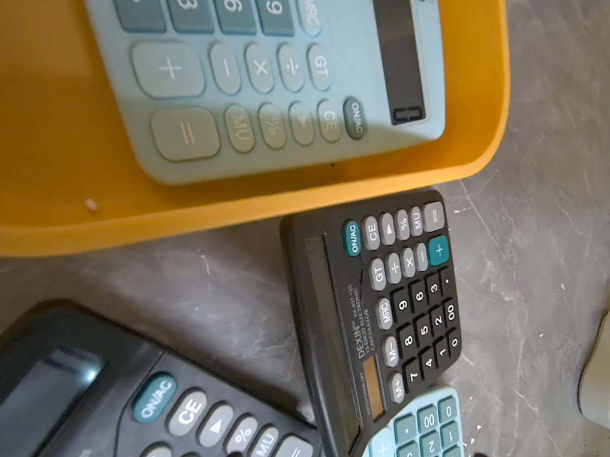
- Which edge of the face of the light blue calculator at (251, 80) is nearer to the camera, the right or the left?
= left
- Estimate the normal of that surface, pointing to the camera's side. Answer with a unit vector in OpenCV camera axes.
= (0.34, -0.03, -0.94)
